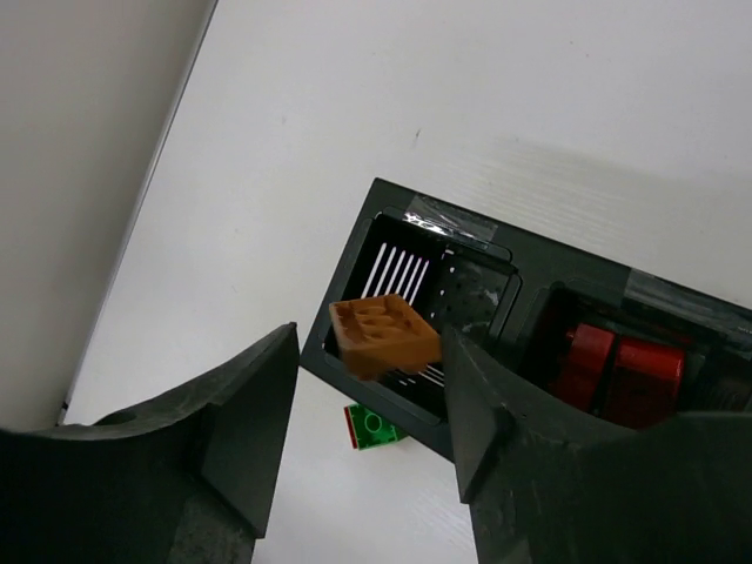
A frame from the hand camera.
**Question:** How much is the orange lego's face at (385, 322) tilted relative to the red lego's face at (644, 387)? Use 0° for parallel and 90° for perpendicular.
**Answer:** 66°

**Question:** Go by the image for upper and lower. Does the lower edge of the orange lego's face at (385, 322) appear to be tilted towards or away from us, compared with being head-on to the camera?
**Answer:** Towards us

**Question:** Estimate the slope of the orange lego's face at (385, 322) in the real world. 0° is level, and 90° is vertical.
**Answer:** 68°

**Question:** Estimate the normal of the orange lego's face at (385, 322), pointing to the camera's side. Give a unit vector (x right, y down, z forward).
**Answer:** (-0.06, -0.96, -0.28)

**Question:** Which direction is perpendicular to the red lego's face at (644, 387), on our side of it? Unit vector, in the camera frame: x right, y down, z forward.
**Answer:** (-0.43, -0.14, -0.89)

